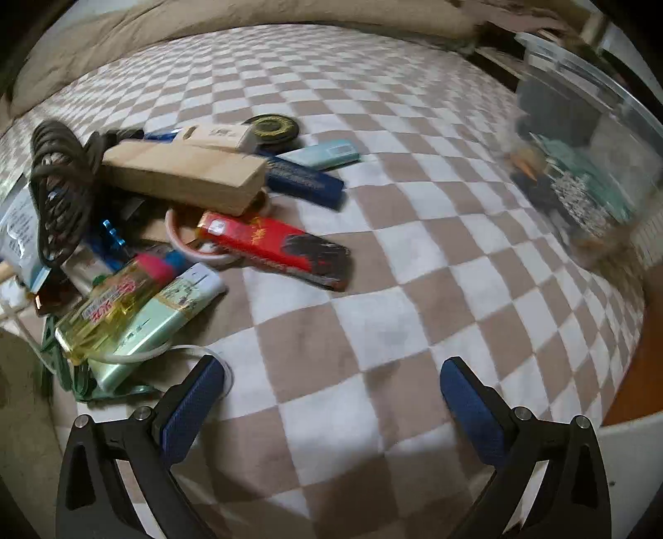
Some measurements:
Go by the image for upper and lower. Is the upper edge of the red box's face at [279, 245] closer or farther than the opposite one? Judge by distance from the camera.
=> farther
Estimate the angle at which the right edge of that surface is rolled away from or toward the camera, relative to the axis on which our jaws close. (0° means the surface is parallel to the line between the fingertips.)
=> 15 deg away from the camera
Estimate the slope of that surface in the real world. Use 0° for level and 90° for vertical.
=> 9 deg
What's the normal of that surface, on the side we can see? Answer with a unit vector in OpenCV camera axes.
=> x=0.25, y=-0.39, z=-0.89
